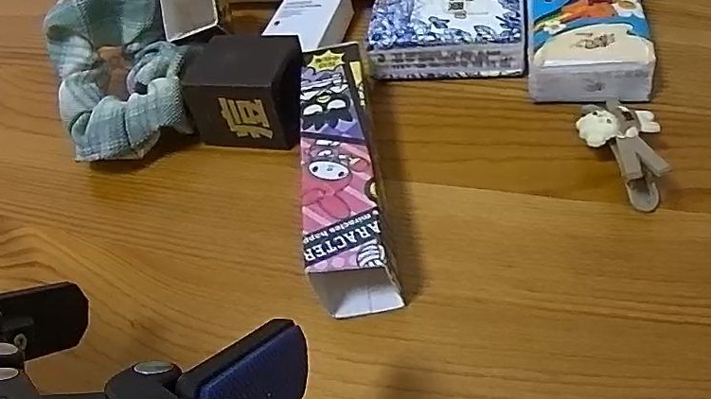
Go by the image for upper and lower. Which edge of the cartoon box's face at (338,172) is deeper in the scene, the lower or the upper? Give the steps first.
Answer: Normal (right, down, forward): x=-0.14, y=-0.68, z=-0.72
Result: Upper.
